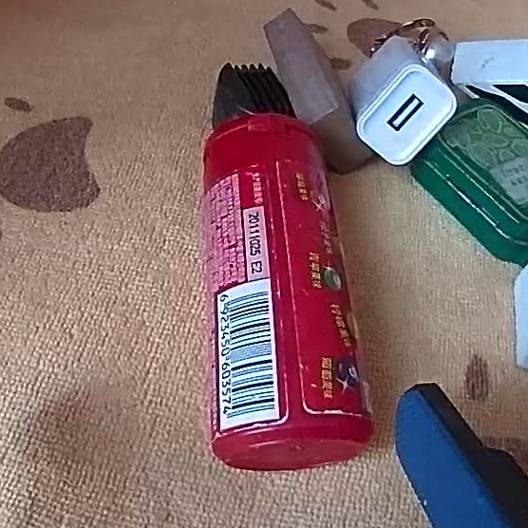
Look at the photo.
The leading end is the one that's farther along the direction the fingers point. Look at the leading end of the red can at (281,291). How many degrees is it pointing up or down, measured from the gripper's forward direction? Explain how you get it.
Ends: upper (254,114); lower (302,468)
Axis, lower to upper (right, down, forward): (-0.10, -0.82, 0.56)
Fingers: (-0.15, -0.33, 0.93)
Result: up by 36 deg

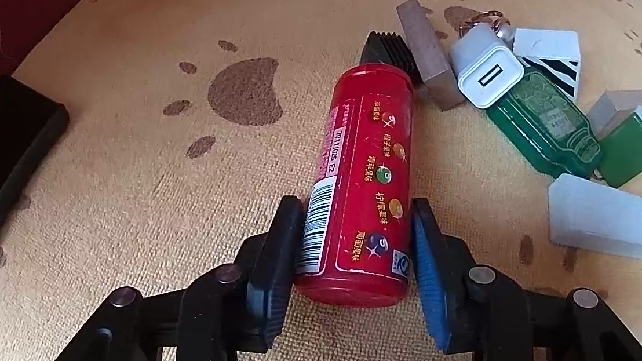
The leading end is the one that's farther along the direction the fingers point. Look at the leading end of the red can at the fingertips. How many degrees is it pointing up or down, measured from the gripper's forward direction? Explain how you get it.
Ends: upper (374,63); lower (353,306)
Axis, lower to upper (right, down, forward): (0.14, -0.86, 0.50)
Fingers: (0.07, -0.44, 0.90)
Result: up by 34 deg

